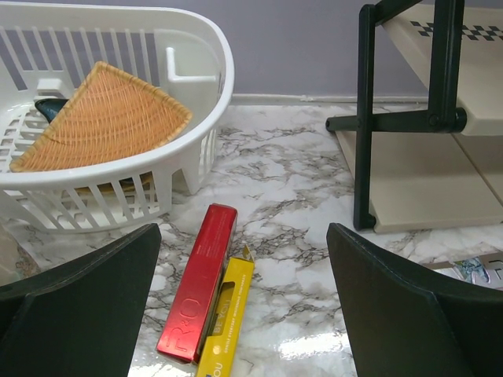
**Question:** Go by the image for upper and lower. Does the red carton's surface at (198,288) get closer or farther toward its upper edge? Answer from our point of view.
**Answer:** farther

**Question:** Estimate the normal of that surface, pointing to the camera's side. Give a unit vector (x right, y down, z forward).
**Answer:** [0.10, -0.57, -0.82]

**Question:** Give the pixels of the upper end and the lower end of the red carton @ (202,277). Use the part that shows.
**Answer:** (222,204) and (178,360)

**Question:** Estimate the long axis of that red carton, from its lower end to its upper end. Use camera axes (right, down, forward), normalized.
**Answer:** [0.19, -0.80, 0.57]

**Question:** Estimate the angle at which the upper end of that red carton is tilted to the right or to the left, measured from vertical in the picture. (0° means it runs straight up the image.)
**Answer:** to the right by 16°

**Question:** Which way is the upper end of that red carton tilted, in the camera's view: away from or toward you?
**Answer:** away from me

